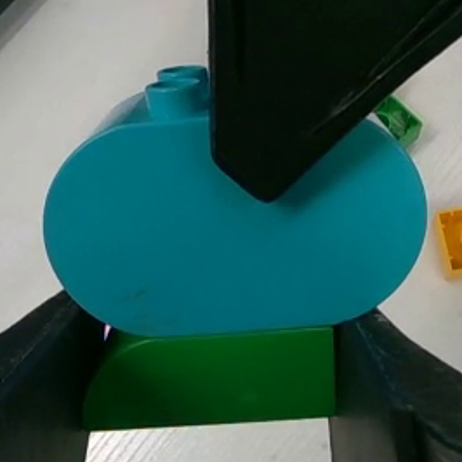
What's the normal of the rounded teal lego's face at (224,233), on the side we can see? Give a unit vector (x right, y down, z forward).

(-0.03, 0.42, -0.91)

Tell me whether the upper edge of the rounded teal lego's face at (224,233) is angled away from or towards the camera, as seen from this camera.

Towards the camera.

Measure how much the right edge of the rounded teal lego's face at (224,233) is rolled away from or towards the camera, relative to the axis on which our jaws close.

1° towards the camera.

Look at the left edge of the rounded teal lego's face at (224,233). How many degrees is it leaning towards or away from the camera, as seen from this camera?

2° away from the camera.

